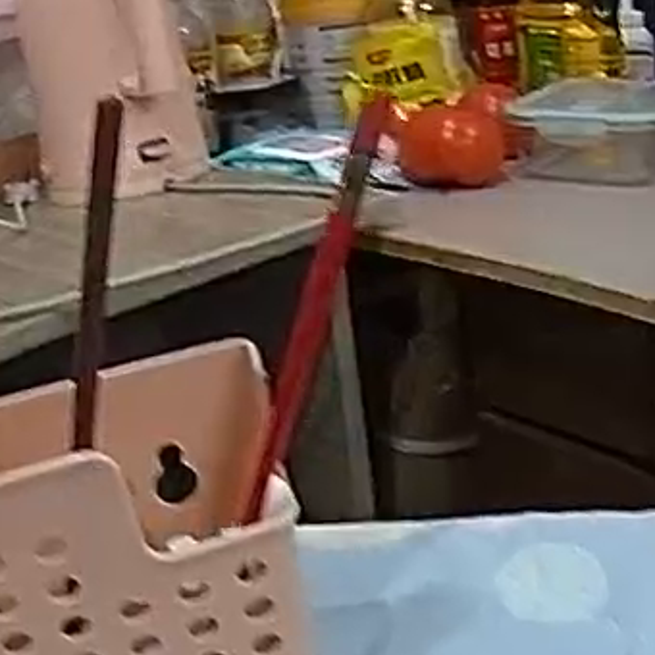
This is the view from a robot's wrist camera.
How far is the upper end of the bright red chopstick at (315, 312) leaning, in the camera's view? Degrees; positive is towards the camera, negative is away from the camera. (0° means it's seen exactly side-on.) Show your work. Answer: Ends: upper (379, 98); lower (252, 528)
Axis, lower to upper (right, down, forward): (0.28, -0.96, -0.04)
Result: 2
